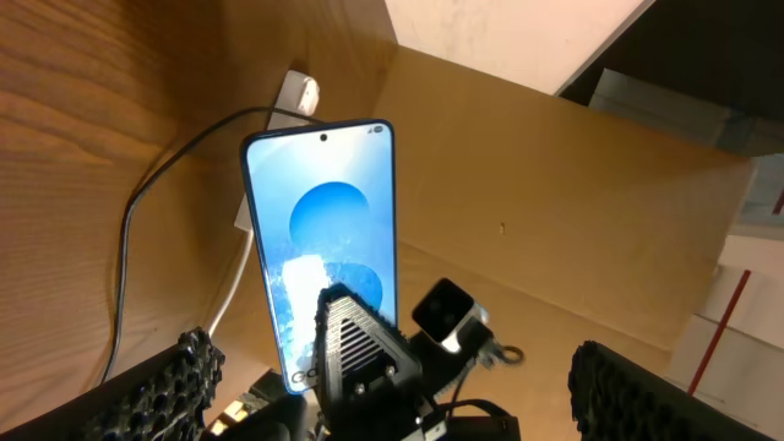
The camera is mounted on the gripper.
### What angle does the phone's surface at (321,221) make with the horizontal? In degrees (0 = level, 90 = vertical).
51°

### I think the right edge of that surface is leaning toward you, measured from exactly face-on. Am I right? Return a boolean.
false

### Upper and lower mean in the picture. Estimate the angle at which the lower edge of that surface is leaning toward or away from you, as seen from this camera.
away from me by 24°

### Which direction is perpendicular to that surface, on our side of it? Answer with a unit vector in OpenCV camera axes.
[0.42, 0.39, -0.82]

